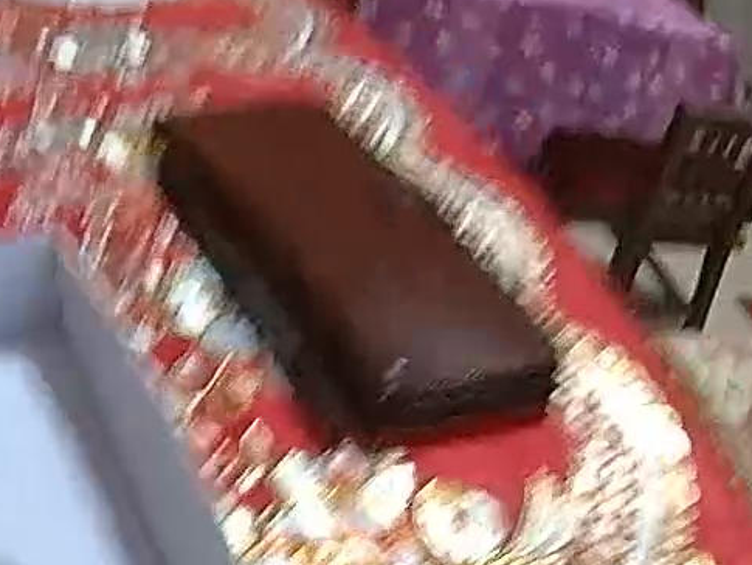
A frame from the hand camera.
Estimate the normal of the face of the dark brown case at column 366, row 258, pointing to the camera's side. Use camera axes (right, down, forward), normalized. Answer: [0.21, -0.80, -0.56]
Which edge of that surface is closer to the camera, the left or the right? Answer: Left.
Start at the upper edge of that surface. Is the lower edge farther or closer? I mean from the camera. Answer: Closer.
